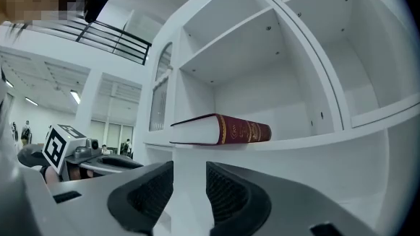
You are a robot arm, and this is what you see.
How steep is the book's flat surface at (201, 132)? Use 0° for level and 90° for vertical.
86°
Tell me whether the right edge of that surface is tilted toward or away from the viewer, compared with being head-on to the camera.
Toward the viewer
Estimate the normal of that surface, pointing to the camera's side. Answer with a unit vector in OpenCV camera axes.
x=-0.71, y=-0.12, z=-0.69
